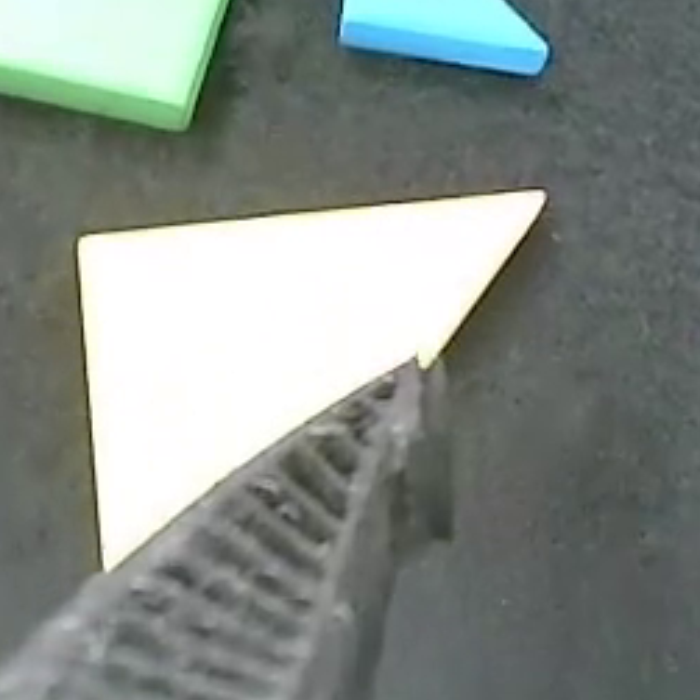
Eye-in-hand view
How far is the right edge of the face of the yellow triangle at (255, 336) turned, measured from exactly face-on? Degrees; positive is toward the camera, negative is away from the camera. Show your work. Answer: Normal (right, down, forward): (0.07, -0.33, -0.94)
Result: -1
